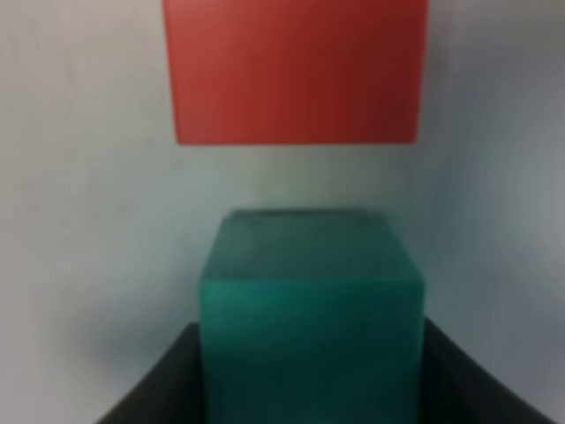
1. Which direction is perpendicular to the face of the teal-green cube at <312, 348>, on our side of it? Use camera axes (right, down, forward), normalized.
(0.00, 0.26, -0.97)
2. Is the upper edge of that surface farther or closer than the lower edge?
closer
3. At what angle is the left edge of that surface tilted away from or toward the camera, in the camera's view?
toward the camera by 3°
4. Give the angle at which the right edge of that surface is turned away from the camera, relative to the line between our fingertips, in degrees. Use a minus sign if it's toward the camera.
-2
